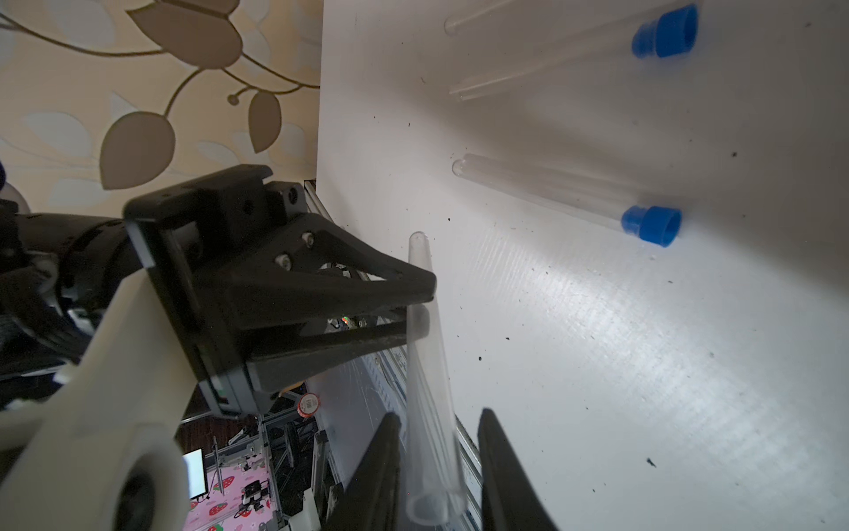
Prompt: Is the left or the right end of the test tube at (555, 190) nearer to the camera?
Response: The right end.

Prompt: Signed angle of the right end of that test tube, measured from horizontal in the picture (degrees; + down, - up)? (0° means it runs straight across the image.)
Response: 15

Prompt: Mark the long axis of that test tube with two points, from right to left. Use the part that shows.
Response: (681, 225) and (453, 162)

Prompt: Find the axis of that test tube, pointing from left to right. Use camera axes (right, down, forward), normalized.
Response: [0.57, 0.39, -0.72]

